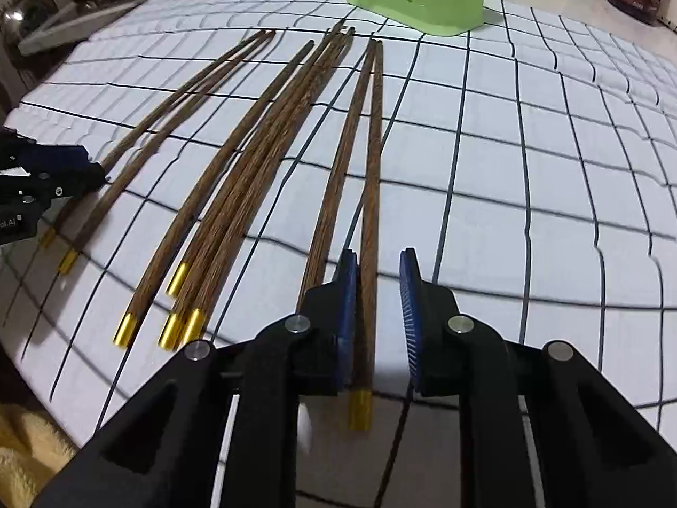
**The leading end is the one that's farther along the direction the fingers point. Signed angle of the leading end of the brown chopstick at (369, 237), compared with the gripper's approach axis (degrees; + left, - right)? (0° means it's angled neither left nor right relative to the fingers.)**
-2

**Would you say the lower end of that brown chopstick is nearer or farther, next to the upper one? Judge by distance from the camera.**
Nearer

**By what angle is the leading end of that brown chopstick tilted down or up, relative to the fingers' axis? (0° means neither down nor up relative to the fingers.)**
36° up

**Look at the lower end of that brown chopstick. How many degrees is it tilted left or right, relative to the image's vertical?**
3° left

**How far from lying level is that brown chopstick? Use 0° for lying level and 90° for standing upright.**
1°

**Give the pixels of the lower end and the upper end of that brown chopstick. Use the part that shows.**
(360, 431) and (380, 41)

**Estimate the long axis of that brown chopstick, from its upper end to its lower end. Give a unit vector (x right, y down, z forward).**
[-0.09, 0.90, -0.43]

